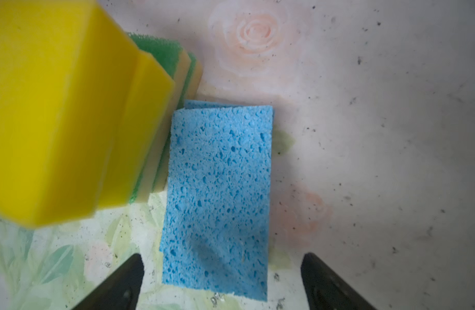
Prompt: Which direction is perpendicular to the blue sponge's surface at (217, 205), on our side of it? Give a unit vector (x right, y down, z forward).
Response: (-0.12, -0.12, -0.99)

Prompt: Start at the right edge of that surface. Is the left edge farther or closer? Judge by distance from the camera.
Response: Farther

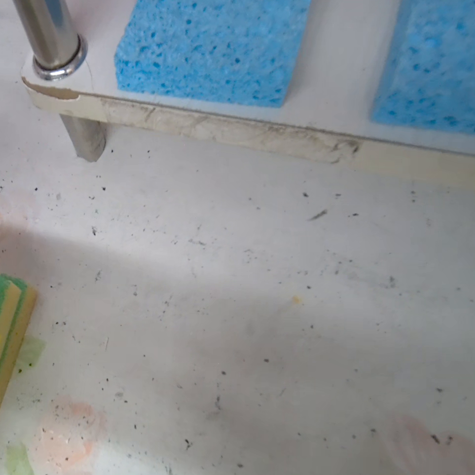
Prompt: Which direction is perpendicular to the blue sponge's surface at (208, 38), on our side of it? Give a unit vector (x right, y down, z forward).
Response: (0.13, -0.43, -0.89)

